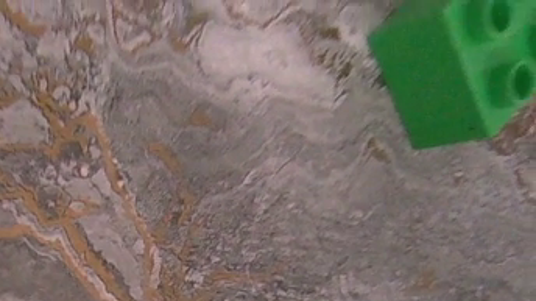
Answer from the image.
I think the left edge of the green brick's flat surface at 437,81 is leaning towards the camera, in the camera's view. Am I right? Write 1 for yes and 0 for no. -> 0
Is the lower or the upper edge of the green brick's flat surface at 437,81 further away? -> the lower edge
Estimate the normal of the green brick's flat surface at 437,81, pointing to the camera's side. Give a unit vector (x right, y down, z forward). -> (-0.61, 0.51, -0.61)
